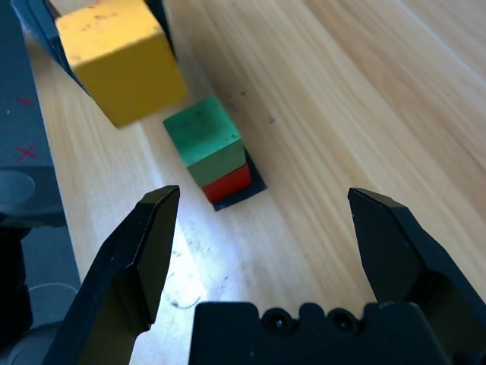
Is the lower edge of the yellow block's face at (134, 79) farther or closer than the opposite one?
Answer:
farther
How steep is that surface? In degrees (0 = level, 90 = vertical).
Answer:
79 degrees
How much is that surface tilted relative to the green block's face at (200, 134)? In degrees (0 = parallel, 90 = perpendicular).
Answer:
77 degrees
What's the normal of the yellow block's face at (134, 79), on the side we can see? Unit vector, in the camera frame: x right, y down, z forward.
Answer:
x=0.41, y=0.71, z=-0.57
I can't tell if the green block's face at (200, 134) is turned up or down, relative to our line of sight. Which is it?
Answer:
up
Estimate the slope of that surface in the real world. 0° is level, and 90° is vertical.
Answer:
2 degrees
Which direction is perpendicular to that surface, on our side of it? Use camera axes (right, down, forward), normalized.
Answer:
x=-0.08, y=-0.38, z=-0.92
